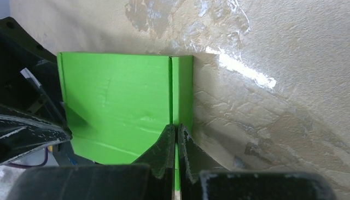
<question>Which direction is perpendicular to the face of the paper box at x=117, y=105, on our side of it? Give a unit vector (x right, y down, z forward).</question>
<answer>(-0.53, 0.20, -0.83)</answer>
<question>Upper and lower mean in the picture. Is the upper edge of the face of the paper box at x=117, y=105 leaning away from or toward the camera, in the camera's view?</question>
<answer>toward</answer>
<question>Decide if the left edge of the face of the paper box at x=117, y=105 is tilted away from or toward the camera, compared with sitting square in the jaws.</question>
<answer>away</answer>
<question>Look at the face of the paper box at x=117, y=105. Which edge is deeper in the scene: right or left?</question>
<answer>left</answer>
